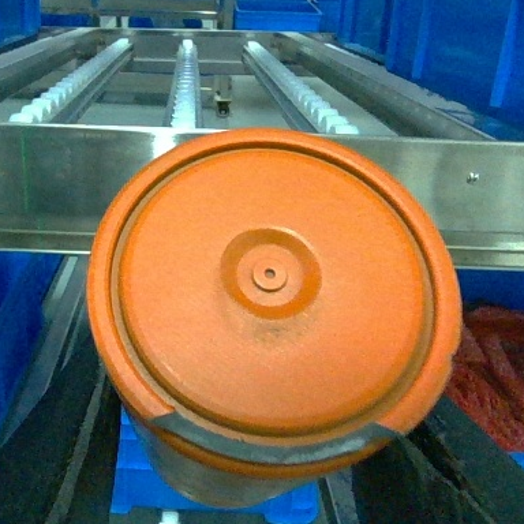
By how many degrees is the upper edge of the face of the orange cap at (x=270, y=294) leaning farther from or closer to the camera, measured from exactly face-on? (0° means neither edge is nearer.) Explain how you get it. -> Normal (right, down, forward): x=0.15, y=-0.15, z=-0.98
Result: 5 degrees farther
